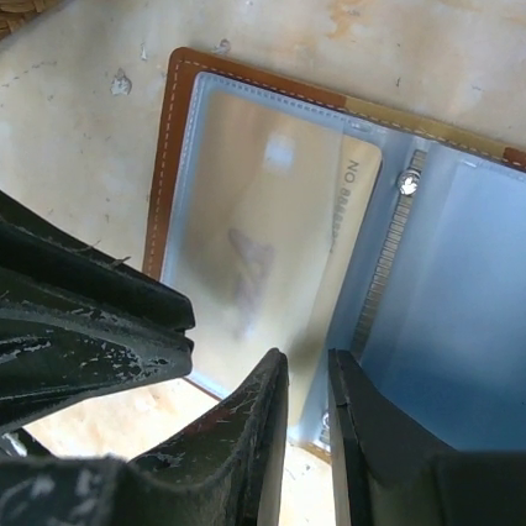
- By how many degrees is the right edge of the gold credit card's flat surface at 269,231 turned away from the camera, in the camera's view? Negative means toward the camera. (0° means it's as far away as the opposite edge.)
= -35
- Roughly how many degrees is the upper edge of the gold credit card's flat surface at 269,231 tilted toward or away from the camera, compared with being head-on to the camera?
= 7° toward the camera
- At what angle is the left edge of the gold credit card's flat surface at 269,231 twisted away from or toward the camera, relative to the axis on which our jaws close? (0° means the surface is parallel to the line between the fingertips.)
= 30° away from the camera
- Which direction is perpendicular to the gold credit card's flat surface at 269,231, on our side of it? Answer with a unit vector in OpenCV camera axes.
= [-0.58, 0.15, -0.80]
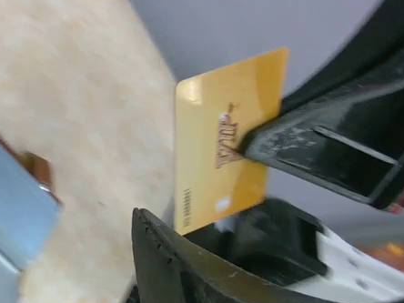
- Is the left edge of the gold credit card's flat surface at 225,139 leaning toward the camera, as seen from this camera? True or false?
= True
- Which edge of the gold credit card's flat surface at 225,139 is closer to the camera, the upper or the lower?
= The upper edge
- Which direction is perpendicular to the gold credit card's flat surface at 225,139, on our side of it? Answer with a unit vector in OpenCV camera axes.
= [0.56, 0.48, -0.67]
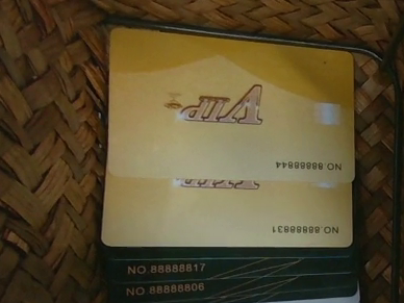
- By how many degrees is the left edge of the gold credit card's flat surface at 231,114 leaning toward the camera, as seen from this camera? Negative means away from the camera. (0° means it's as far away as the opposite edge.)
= -11
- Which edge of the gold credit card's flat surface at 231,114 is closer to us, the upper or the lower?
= The lower edge
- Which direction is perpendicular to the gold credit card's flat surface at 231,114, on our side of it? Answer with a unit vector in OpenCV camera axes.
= [-0.25, -0.18, -0.95]
